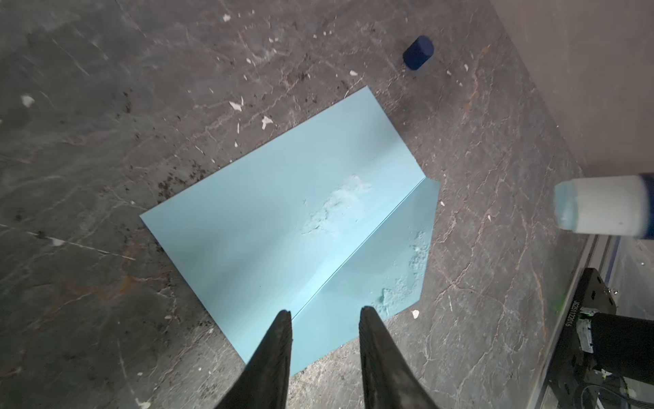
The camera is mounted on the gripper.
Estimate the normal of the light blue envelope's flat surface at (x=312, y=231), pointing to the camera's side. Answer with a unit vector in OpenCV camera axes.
(0.41, -0.18, -0.90)
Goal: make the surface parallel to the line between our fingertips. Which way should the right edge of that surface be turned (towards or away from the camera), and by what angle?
turn it 23° towards the camera
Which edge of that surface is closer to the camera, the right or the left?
the left edge
